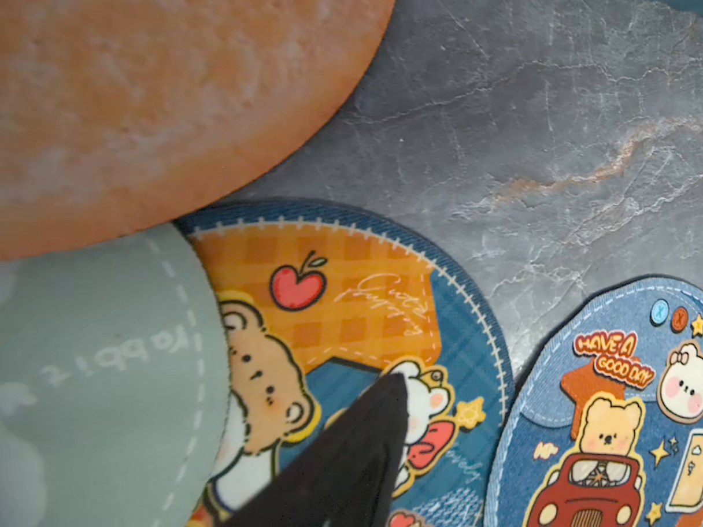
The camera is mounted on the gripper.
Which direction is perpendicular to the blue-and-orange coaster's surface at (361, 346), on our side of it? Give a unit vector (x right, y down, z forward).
x=0.00, y=0.25, z=-0.97
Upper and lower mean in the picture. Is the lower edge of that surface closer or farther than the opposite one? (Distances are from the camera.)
Farther.
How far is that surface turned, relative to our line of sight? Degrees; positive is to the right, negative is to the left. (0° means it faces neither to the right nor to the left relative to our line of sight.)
3
